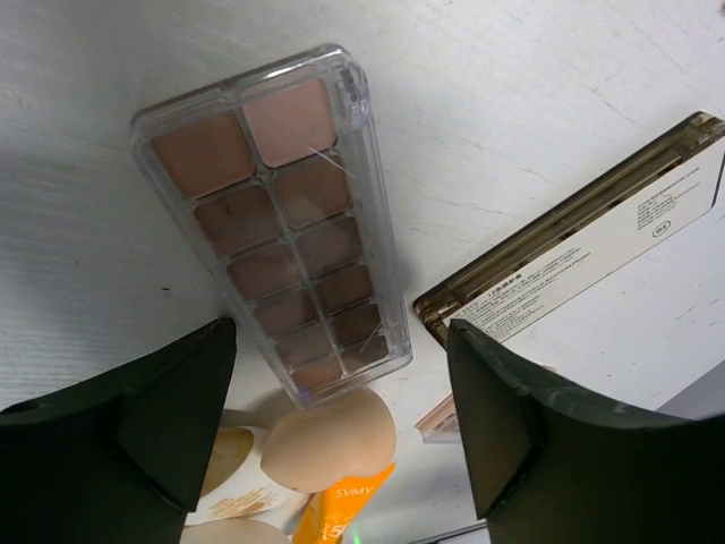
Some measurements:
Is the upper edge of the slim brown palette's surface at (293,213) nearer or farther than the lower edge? nearer
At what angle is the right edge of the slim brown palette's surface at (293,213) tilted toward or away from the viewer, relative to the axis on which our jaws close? away by 20°
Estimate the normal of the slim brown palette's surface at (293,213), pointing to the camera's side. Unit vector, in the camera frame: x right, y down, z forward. [0.35, 0.65, -0.68]
